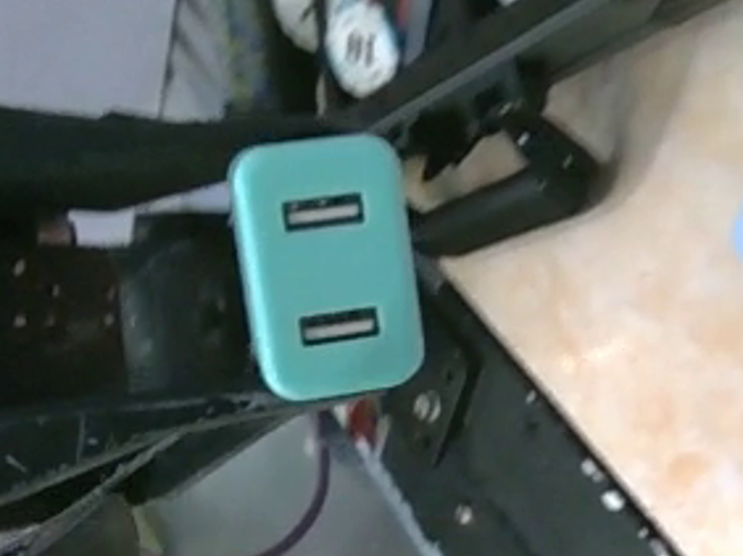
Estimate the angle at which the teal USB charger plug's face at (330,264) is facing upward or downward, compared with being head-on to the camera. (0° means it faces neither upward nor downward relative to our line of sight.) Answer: Downward by 3°.
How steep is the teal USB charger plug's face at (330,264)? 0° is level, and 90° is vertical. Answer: 62°.
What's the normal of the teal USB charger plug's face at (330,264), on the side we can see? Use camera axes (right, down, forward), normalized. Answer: x=0.04, y=0.07, z=-1.00
